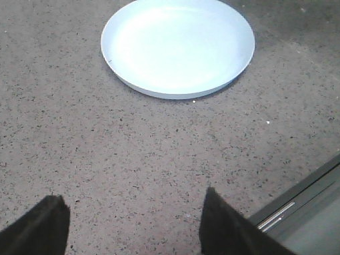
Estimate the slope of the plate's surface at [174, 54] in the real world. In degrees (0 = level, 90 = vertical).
1 deg
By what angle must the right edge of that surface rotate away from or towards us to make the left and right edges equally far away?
Turn it 4 deg towards us
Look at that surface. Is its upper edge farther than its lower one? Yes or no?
Yes
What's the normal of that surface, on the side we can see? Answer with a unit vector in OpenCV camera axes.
x=0.05, y=-0.60, z=-0.80
